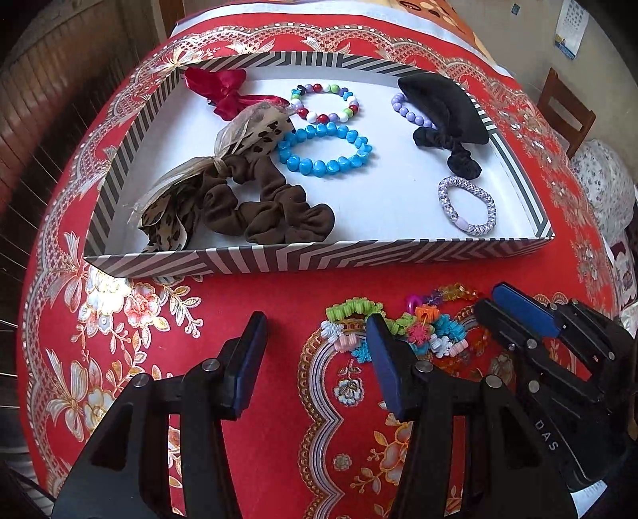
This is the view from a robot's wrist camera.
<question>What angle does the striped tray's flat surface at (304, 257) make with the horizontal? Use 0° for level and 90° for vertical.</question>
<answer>89 degrees</answer>
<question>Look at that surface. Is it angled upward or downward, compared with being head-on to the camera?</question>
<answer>down</answer>
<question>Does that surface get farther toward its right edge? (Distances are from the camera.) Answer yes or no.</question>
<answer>yes</answer>
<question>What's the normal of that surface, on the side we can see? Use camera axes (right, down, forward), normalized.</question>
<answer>x=0.09, y=0.94, z=-0.33</answer>
